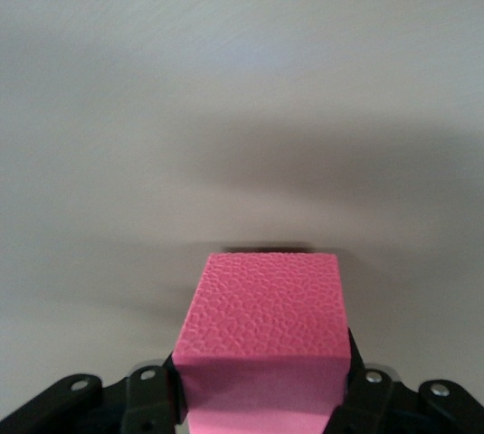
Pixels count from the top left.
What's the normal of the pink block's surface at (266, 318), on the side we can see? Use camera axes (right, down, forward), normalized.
(-0.07, -0.87, -0.48)
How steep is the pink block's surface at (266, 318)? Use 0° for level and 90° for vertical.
82 degrees
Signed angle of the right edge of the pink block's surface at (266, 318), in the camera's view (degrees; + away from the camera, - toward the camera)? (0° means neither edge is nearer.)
-3
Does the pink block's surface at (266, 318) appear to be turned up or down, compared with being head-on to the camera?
up
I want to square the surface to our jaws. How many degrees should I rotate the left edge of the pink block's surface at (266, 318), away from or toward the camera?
turn it away from the camera by 1 degree
